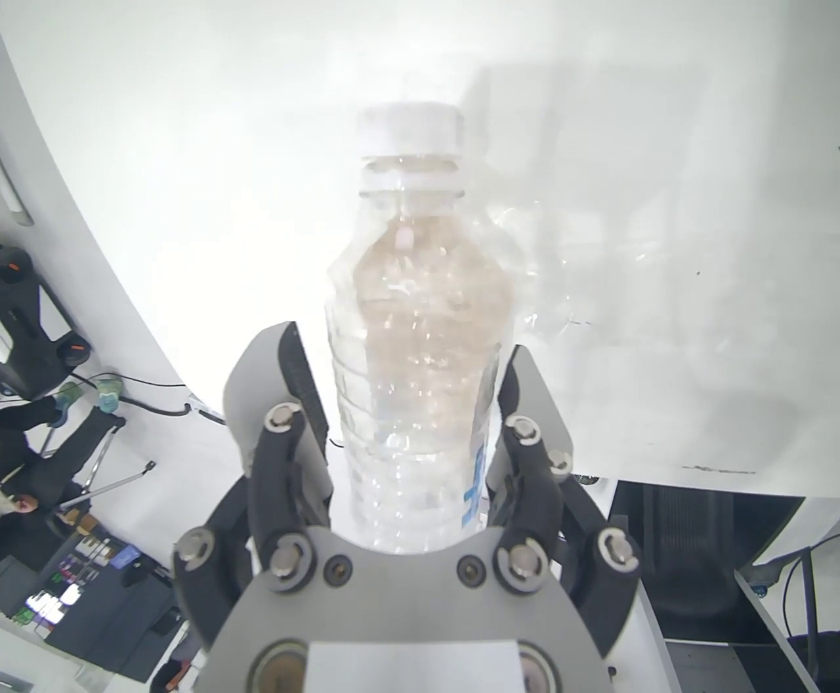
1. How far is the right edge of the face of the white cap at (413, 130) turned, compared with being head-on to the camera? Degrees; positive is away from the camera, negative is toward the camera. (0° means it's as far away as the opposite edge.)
-14
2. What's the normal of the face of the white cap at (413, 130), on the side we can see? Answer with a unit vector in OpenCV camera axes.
x=-0.21, y=0.37, z=-0.91
